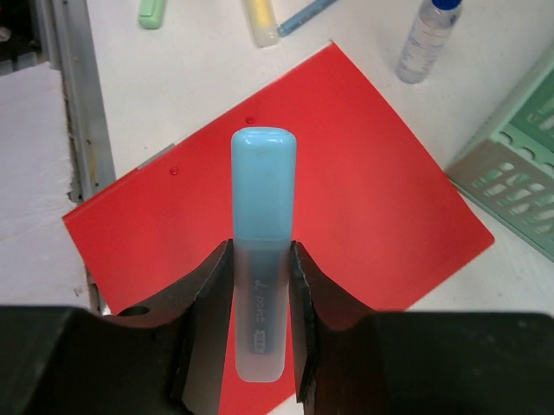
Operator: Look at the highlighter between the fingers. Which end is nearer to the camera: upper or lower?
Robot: Upper.
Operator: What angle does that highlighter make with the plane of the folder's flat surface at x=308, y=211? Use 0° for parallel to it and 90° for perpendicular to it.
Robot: 31 degrees.
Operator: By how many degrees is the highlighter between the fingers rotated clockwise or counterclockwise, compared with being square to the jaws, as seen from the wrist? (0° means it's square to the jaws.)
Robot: Clockwise by 2 degrees.
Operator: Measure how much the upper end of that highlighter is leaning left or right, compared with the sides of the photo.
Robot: Right by 1 degree.
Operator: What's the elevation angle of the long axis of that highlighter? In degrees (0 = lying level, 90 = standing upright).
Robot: 34 degrees.
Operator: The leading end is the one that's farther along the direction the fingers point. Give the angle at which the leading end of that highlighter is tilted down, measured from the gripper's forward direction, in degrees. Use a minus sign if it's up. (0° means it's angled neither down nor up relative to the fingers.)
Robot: -61
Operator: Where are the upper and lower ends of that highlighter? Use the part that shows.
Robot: x=264, y=127 and x=258, y=382
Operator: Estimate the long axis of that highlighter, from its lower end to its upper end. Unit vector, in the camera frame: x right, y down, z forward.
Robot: [0.04, -0.93, -0.35]
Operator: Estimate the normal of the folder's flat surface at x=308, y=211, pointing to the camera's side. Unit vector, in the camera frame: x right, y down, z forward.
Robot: [-0.05, -0.18, -0.98]
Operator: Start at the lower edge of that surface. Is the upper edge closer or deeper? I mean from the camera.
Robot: Deeper.
